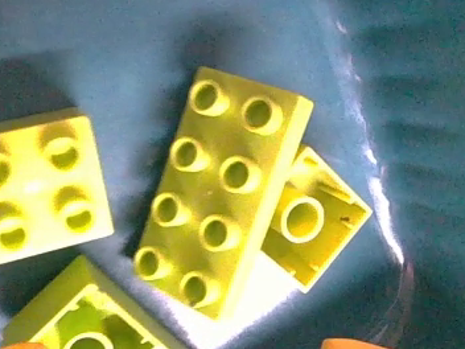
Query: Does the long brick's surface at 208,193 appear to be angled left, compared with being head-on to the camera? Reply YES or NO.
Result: YES
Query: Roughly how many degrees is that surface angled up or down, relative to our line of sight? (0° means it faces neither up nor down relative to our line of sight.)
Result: 0°
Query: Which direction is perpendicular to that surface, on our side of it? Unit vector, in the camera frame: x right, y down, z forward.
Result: [-0.42, -0.04, -0.90]
